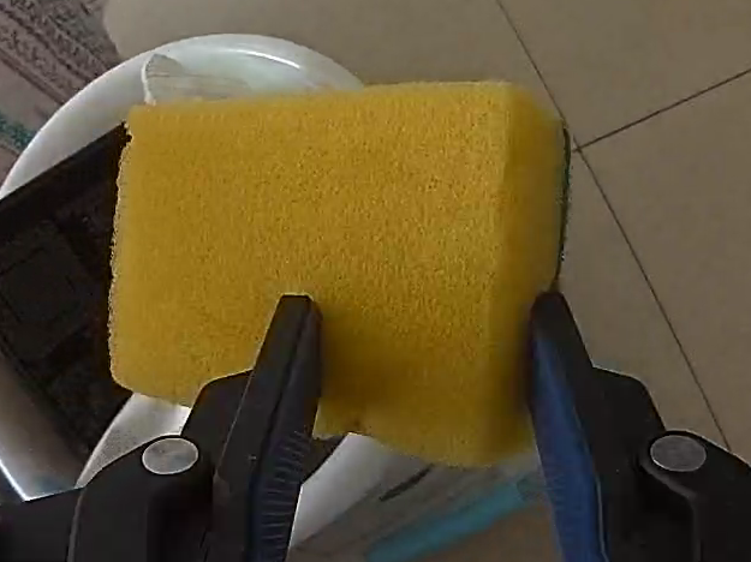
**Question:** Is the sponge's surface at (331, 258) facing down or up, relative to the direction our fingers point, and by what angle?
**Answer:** 25 degrees up

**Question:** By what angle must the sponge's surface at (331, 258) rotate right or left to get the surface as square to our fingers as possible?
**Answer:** turn it 26 degrees right

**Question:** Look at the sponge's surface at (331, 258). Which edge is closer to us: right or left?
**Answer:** right

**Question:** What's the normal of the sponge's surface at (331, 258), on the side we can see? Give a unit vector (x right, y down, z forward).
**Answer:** x=-0.46, y=0.02, z=-0.89

